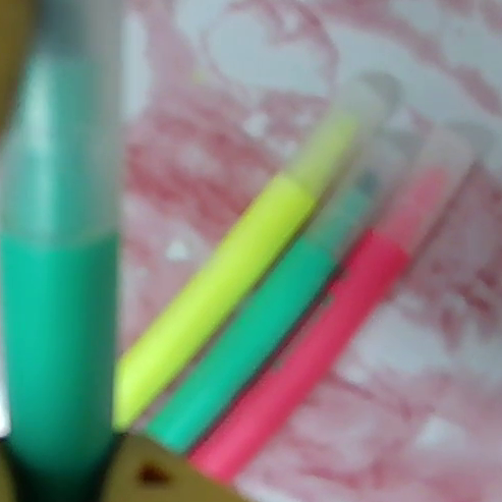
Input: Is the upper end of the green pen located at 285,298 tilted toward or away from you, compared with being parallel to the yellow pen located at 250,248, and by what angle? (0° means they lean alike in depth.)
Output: 2° toward
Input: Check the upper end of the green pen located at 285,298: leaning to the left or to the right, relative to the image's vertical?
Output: right
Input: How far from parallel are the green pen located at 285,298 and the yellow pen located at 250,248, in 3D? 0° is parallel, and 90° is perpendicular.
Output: 2°
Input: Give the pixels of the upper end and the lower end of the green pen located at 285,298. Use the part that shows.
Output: 397,141 and 160,444
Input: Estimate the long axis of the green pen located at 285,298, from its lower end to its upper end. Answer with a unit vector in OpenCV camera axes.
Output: x=0.61, y=-0.79, z=0.01
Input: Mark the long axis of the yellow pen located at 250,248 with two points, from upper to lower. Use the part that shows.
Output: 383,70 and 104,416
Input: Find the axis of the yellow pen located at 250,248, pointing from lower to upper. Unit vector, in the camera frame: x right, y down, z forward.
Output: x=0.63, y=-0.78, z=0.04
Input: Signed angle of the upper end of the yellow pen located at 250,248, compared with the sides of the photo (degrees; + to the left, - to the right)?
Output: -39
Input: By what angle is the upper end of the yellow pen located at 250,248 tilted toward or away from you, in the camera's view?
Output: 2° away
